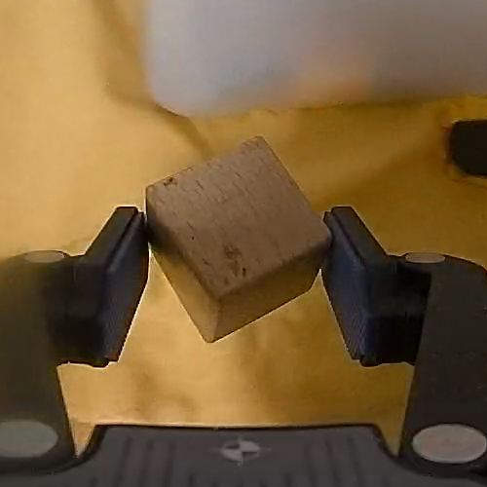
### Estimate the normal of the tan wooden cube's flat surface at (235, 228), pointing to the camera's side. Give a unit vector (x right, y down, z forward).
(0.04, -0.41, -0.91)

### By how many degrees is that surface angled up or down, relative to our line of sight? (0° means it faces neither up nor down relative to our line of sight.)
up by 26°

